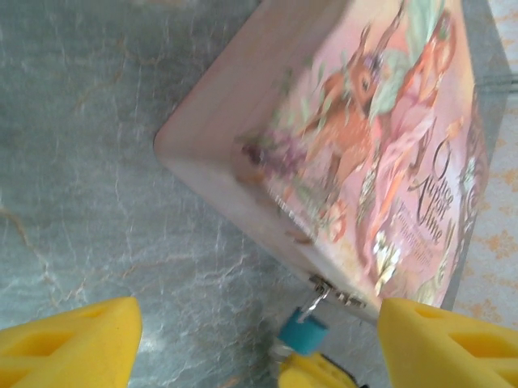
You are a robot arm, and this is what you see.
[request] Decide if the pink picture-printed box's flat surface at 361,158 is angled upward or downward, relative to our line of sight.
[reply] Down.
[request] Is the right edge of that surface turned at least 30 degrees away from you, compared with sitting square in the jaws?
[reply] Yes.
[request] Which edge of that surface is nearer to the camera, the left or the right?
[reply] Left.
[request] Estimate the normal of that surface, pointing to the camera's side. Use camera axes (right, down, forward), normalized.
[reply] [0.66, 0.17, -0.73]
